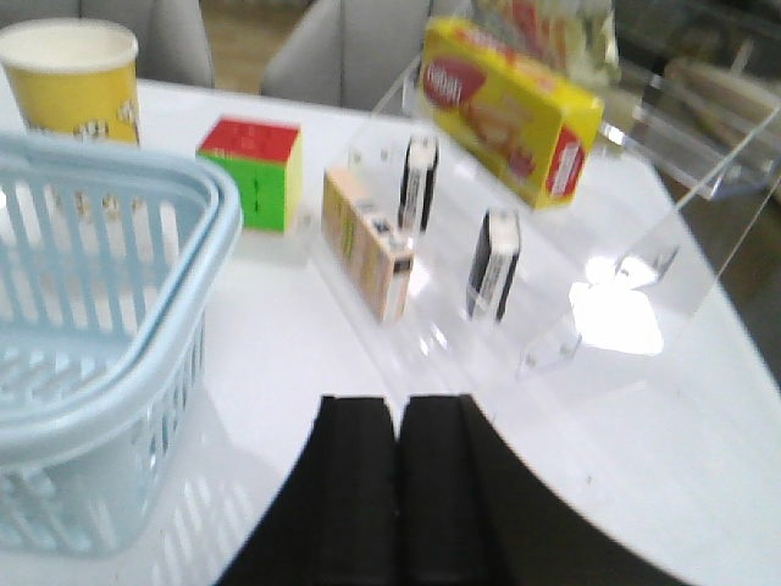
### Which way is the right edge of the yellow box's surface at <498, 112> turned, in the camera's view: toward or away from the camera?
Toward

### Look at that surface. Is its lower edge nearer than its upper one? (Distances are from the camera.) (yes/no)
No

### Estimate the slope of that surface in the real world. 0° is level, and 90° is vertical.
87 degrees

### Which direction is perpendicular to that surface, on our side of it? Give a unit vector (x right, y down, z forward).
x=-0.89, y=0.25, z=-0.38

